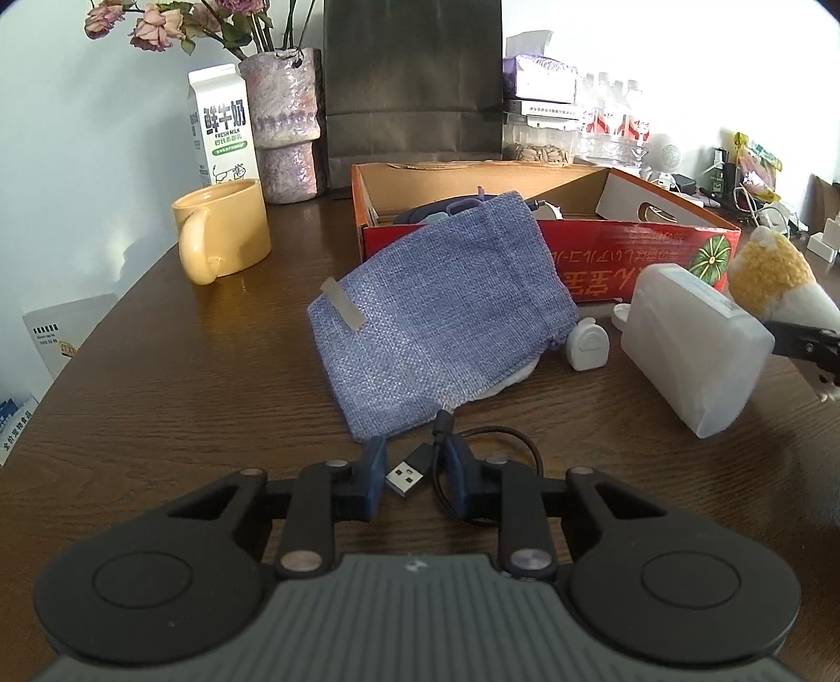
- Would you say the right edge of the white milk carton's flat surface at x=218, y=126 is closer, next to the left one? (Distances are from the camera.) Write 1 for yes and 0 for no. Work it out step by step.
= Normal (right, down, forward): [0.68, 0.40, -0.62]
Result: 0
